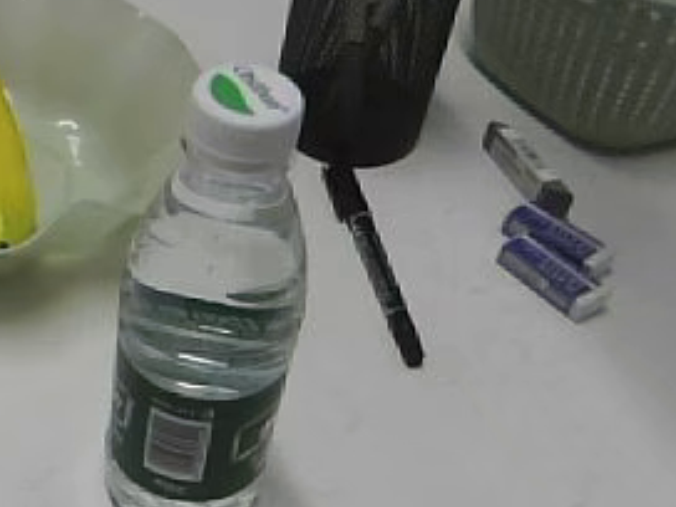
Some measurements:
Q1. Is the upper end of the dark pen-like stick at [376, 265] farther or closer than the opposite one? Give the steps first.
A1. Ends: upper [335, 163]; lower [418, 366]
Axis, lower to upper (right, down, forward): [-0.25, -0.64, 0.72]
Result: farther

